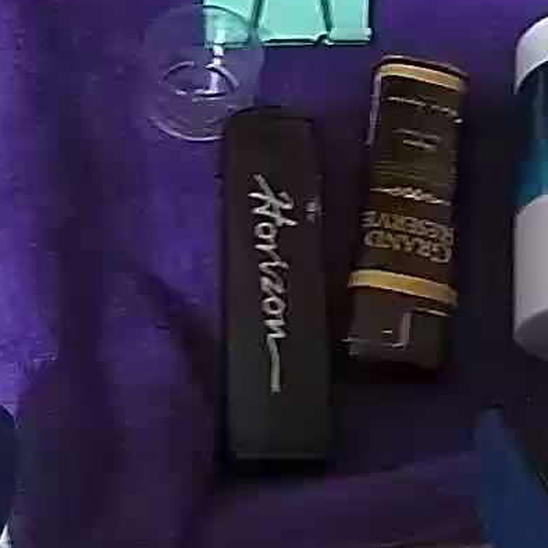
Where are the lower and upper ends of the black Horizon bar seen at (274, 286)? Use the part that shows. (272, 468) and (275, 104)
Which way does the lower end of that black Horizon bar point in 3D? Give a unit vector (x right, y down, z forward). x=-0.01, y=0.91, z=-0.41
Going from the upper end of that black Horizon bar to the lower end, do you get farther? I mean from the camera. no
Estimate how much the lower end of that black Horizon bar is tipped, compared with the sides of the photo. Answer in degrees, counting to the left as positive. 0
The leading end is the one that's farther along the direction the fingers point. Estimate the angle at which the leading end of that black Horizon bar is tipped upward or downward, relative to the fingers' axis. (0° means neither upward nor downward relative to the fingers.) 45 degrees up
